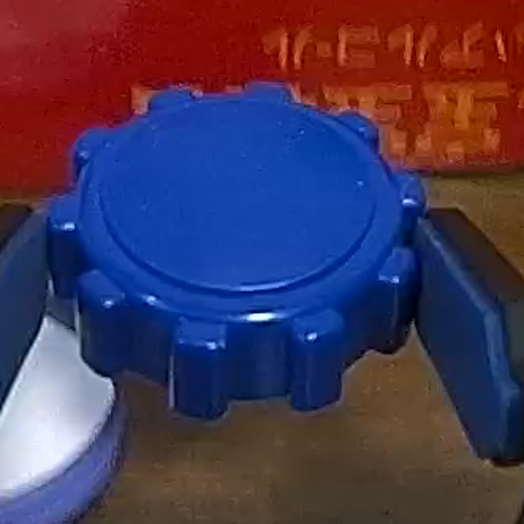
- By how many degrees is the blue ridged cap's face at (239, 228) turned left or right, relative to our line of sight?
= left by 4 degrees
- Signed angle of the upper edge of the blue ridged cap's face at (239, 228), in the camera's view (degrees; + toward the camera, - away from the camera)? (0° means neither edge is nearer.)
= -43
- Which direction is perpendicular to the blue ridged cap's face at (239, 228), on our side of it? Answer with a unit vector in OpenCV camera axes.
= [-0.04, -0.66, -0.75]
